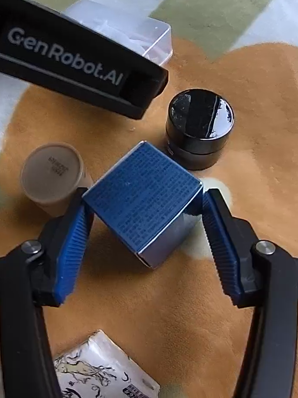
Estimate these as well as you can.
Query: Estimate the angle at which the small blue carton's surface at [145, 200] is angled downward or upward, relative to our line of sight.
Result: Up by 23°.
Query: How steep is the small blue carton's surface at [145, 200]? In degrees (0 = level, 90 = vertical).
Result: 14°.
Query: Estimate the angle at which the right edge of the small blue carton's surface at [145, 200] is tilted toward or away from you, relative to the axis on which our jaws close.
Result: Toward by 9°.
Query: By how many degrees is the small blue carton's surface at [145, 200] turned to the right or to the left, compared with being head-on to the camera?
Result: Left by 10°.
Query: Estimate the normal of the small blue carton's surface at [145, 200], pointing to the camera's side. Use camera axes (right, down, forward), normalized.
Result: (-0.15, -0.39, -0.91)
